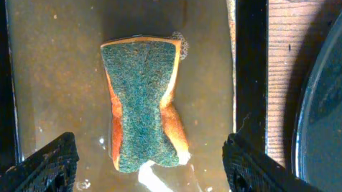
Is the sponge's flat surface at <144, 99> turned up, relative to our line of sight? No
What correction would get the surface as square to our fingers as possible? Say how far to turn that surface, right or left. Turn it 1 degree right
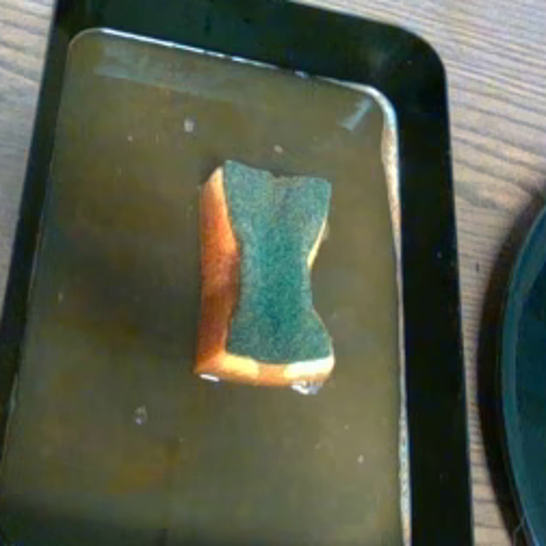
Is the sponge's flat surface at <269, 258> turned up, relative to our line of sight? Yes
